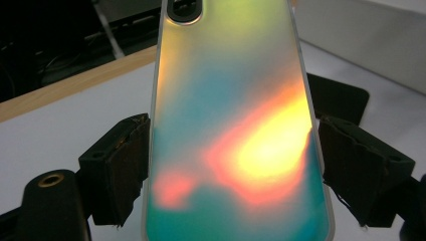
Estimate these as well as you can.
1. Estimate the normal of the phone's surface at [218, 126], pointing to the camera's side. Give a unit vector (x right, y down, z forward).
[-0.02, -0.33, -0.94]
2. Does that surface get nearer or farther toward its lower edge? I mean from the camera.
nearer
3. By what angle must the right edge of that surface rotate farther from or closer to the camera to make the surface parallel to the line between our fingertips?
turn it 1 degree farther from the camera
